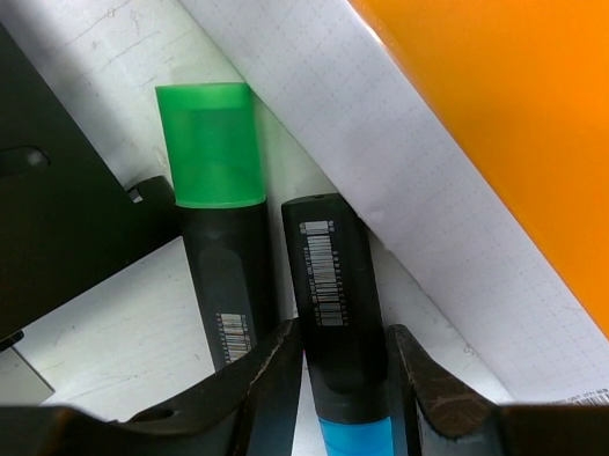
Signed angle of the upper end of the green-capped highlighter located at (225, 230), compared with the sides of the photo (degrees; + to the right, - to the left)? -10
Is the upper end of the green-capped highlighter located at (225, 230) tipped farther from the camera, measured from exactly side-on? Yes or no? no
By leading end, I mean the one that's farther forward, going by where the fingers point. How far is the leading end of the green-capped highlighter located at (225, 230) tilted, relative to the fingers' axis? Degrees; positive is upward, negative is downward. 59
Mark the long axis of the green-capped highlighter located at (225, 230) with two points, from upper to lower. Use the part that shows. (201, 84) and (248, 364)
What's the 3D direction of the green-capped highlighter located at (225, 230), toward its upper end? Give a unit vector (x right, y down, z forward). (-0.10, -0.97, -0.22)
